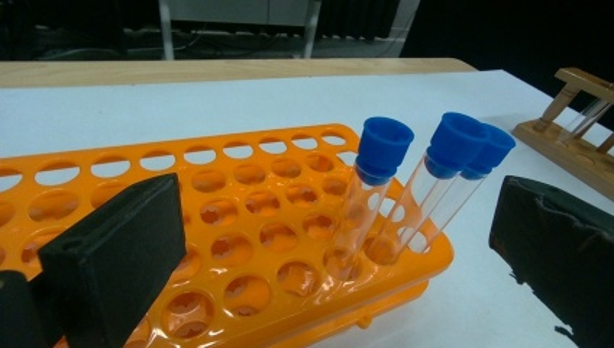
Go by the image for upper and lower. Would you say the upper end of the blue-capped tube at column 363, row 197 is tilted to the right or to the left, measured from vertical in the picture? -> Right.
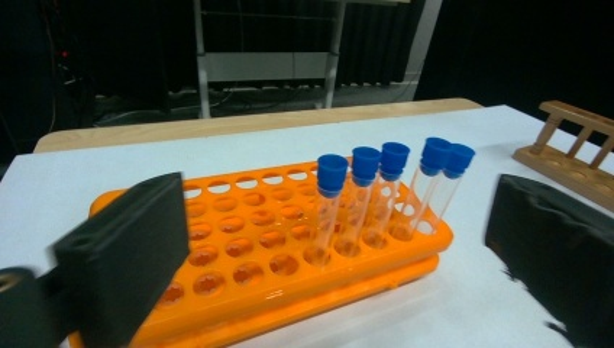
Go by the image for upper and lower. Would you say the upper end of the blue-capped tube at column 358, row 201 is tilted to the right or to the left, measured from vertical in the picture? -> Right.
